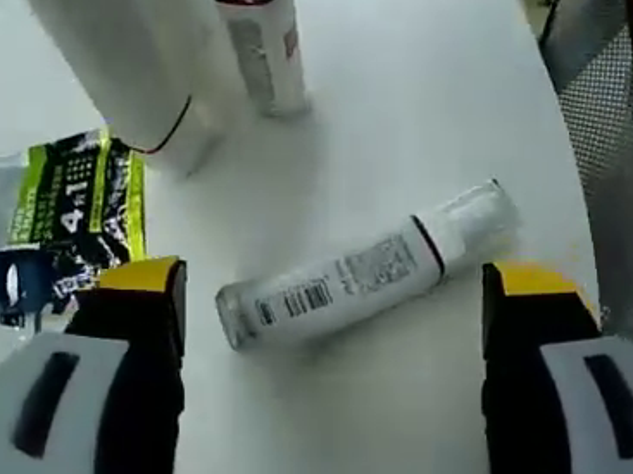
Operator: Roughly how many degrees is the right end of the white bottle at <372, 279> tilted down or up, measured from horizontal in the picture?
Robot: 24 degrees up
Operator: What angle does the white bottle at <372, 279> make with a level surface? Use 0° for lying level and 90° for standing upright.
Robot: 2 degrees
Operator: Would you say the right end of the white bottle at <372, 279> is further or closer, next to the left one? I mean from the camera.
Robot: Further
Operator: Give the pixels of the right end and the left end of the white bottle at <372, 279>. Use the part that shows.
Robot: <512, 204> and <223, 333>
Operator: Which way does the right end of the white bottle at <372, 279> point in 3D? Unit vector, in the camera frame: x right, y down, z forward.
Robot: (0.93, -0.36, 0.11)
